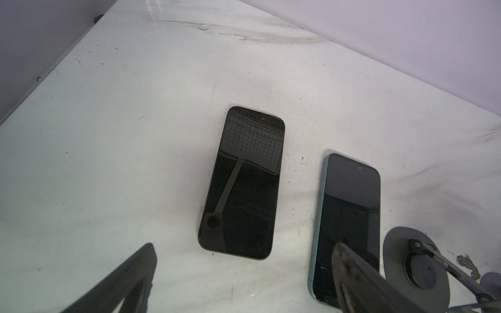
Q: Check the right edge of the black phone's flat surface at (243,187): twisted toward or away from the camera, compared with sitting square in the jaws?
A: Away
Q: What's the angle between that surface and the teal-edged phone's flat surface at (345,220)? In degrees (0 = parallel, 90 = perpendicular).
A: 2 deg
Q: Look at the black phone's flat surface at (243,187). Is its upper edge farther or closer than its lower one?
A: Farther
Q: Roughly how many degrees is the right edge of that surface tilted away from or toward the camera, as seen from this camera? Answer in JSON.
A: {"direction": "away", "degrees": 12}
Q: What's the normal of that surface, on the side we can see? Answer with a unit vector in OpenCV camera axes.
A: x=0.23, y=-0.31, z=-0.92
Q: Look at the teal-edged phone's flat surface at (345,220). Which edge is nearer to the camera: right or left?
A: Left
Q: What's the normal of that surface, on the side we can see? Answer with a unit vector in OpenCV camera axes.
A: x=0.20, y=-0.32, z=-0.93
